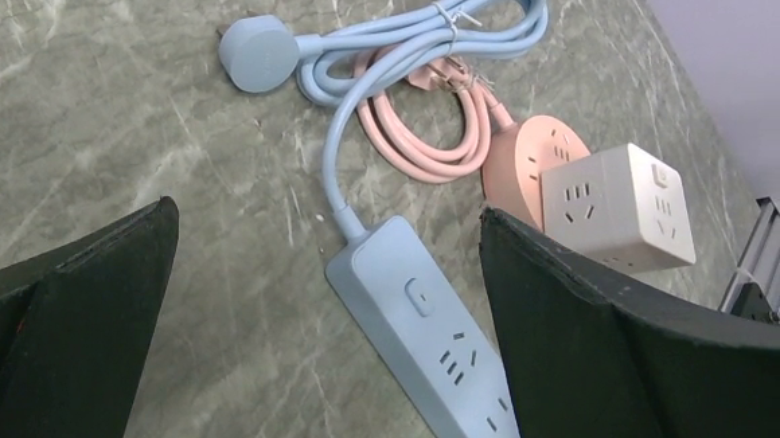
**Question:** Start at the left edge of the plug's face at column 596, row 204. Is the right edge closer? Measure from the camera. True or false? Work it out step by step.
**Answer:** Normal (right, down, forward): x=-0.77, y=-0.26, z=-0.58
Result: true

